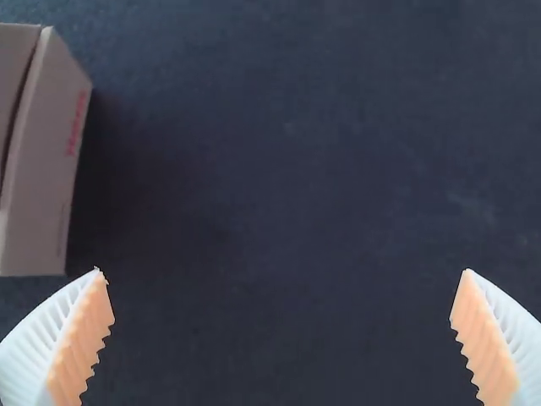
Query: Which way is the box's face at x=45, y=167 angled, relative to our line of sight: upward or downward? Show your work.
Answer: Normal (right, down, forward): (0.99, 0.11, 0.07)
Result: Downward.
